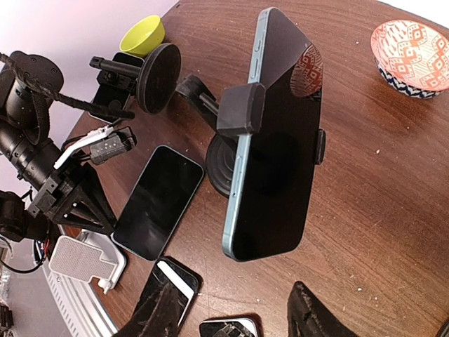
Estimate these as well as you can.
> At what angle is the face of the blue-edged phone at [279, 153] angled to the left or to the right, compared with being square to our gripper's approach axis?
To the right by 44 degrees.
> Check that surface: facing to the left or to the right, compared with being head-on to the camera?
To the right.
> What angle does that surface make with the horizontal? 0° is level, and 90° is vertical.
69 degrees.
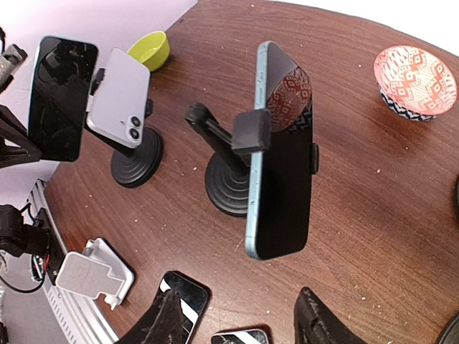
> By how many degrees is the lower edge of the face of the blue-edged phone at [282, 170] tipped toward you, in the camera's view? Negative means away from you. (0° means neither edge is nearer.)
4
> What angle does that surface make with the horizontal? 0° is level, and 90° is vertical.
70 degrees.
